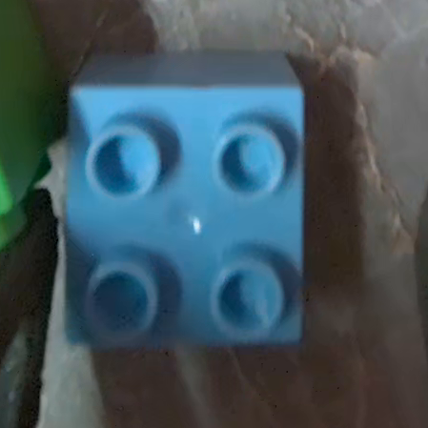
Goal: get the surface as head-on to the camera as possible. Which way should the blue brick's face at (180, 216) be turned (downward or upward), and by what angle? Turn it 23 degrees upward
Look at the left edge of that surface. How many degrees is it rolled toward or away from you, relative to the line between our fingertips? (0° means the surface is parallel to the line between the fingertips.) 2 degrees toward me
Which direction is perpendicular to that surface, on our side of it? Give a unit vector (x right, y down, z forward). (0.03, 0.39, -0.92)
